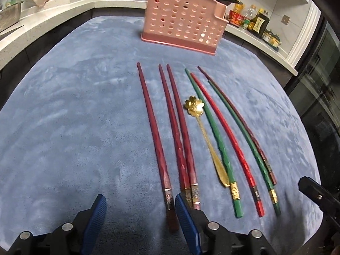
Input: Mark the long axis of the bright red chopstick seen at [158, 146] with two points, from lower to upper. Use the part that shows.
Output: [174, 232] and [137, 62]
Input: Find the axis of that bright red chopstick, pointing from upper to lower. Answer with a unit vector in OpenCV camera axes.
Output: (0.23, 0.82, -0.52)
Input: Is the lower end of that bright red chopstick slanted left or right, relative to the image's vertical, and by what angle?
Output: Right by 12°
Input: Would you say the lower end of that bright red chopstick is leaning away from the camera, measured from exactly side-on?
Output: No
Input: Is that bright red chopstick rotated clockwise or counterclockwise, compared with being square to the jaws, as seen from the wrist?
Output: Counterclockwise
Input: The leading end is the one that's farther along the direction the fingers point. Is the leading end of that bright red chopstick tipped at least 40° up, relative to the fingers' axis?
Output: Yes
